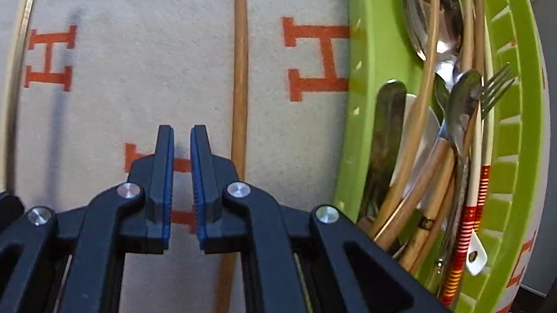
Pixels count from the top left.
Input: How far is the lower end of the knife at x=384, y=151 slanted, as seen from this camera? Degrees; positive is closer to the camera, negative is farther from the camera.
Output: -43
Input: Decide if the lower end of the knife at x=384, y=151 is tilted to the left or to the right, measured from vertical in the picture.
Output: Left.
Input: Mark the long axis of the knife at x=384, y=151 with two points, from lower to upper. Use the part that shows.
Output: x=367, y=222 and x=392, y=79
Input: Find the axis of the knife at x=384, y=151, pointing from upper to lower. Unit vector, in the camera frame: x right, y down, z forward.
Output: x=0.09, y=0.75, z=0.65
